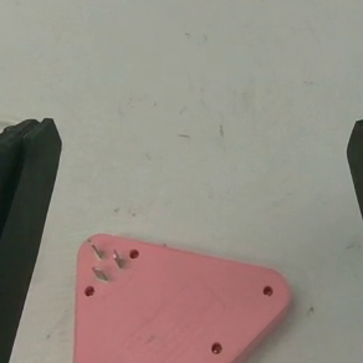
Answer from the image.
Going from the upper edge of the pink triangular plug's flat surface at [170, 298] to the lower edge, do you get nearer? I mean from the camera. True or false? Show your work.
Normal (right, down, forward): [-0.11, -0.45, -0.89]
Result: True.
